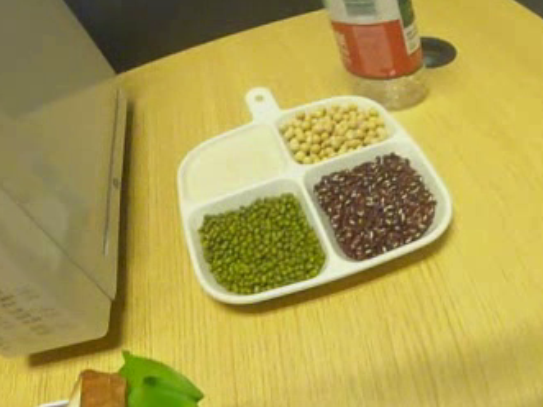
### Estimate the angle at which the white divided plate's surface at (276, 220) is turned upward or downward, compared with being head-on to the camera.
Upward by 40 degrees

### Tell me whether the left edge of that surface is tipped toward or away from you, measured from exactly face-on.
Away from me

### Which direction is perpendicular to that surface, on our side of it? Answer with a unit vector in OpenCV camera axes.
[-0.33, -0.64, -0.70]

